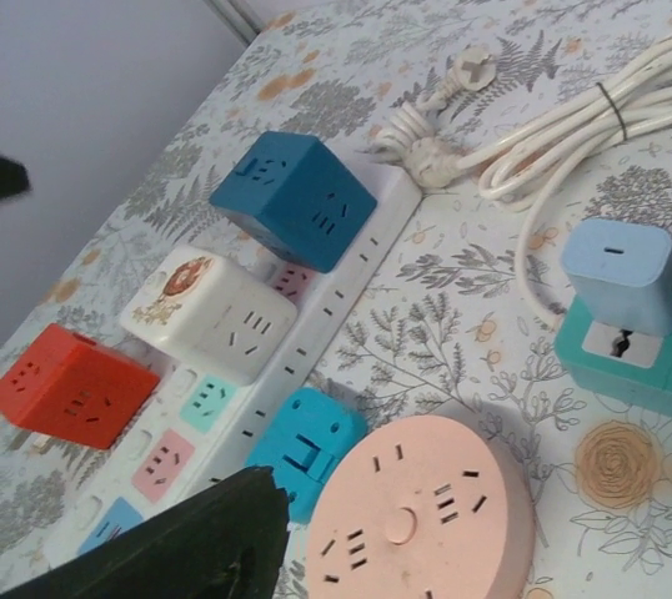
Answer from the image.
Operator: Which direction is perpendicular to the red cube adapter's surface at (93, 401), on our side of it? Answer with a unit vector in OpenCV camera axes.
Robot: [0.59, 0.20, -0.78]
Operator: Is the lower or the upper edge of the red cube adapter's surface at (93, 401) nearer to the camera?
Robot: upper
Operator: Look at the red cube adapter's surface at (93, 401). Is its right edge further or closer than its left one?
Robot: further
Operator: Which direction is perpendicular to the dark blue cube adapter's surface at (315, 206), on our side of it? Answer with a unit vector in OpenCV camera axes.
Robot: [0.56, 0.24, -0.79]
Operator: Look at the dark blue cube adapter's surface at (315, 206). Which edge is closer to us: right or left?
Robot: left
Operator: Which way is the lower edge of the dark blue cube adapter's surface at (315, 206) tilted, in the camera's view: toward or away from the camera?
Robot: away
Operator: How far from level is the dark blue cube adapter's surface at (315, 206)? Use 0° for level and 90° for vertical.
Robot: 89 deg
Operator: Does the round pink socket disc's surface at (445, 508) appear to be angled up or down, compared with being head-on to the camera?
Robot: up
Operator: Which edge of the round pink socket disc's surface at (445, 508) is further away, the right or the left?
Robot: left
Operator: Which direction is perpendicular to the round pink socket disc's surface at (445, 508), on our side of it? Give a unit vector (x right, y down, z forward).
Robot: [-0.61, -0.51, -0.61]
